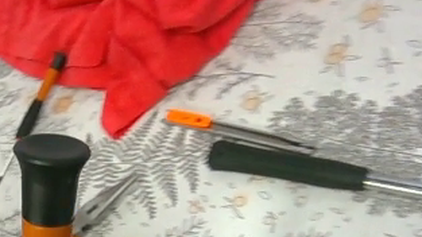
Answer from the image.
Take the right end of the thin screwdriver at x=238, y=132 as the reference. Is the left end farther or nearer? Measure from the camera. Farther
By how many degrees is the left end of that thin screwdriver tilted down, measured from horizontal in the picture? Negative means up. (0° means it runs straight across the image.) -14
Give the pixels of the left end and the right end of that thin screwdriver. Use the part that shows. x=166, y=114 and x=314, y=152
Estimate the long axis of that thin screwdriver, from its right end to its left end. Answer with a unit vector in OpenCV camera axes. x=-0.87, y=-0.25, z=0.43
